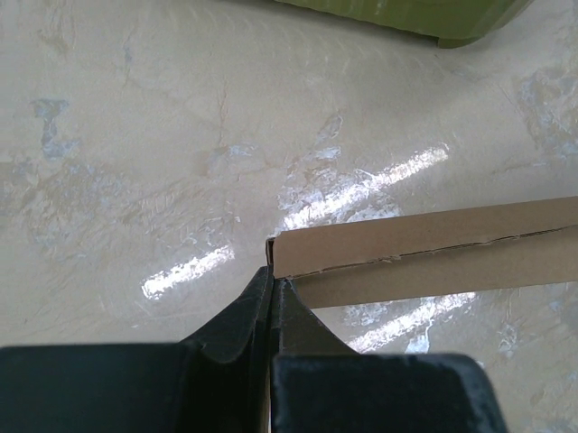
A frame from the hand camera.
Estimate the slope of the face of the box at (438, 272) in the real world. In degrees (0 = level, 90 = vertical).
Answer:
28 deg.
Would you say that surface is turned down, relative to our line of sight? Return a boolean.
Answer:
True
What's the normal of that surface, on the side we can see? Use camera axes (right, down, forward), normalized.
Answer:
x=0.00, y=0.37, z=-0.93
